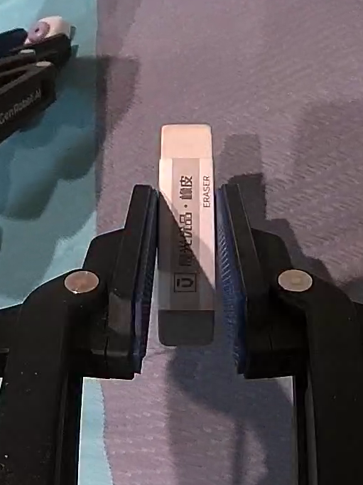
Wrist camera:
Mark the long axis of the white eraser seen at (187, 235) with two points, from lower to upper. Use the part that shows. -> (188, 345) and (186, 124)
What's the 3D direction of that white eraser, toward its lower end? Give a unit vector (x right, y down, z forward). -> x=0.00, y=1.00, z=-0.09
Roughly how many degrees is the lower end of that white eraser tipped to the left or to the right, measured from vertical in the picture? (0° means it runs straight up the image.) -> 0 deg
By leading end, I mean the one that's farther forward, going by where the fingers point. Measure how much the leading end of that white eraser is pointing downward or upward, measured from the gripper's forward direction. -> Upward by 49 deg
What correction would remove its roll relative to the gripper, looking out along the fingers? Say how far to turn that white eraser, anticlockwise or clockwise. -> Turn it clockwise by 1 deg
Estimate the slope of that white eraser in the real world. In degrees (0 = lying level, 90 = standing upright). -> 11 deg
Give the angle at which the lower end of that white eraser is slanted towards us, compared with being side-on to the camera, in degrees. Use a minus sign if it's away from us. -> 6
